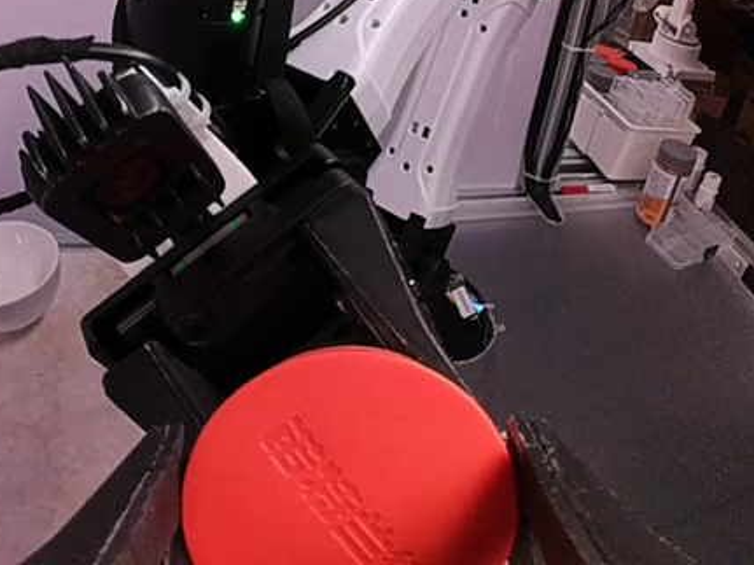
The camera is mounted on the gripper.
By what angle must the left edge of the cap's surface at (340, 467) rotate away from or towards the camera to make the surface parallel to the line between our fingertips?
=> Turn it 1° towards the camera.
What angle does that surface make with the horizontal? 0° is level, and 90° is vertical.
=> 37°.
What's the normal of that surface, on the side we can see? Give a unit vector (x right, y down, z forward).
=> (0.03, -0.16, -0.99)
